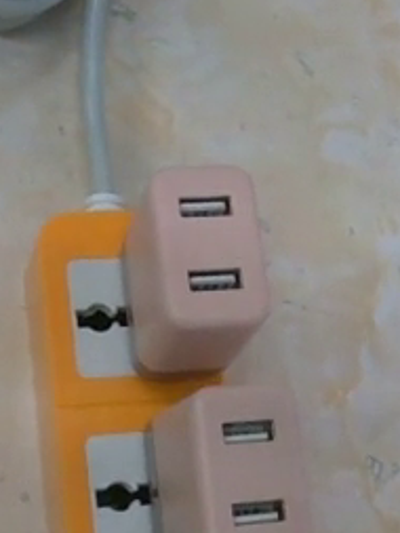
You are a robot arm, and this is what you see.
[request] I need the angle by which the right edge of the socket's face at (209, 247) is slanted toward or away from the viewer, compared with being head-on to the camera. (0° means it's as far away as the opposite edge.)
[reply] Away from the viewer by 15 degrees.
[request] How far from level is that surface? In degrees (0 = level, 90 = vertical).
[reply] 2 degrees.
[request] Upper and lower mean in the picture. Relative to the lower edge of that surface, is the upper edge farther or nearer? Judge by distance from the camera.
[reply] Farther.
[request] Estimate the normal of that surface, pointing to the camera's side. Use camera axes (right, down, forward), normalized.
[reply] x=0.23, y=-0.36, z=-0.90
